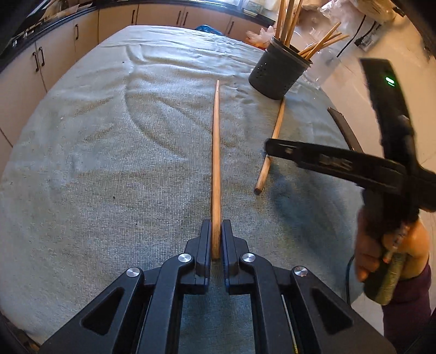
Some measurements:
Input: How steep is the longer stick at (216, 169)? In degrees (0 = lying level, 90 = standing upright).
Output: 3°
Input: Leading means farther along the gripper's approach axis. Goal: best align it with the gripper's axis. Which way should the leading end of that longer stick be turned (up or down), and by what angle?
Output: turn it 45° down
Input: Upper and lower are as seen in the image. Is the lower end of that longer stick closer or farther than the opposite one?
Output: closer
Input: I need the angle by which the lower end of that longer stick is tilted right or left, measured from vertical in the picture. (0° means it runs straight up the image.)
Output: 0°
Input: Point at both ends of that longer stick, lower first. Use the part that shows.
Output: (215, 259) and (216, 80)
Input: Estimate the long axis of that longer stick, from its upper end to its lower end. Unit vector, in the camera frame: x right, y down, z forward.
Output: (0.00, 0.86, -0.51)
